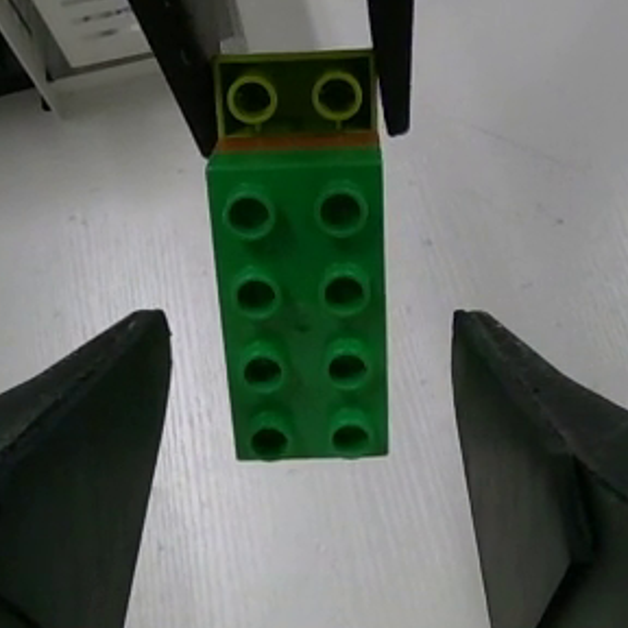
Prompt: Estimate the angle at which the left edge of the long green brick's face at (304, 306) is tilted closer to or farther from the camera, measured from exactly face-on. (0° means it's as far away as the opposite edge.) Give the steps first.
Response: Normal (right, down, forward): (-0.04, 0.44, -0.90)
Result: 4° farther.

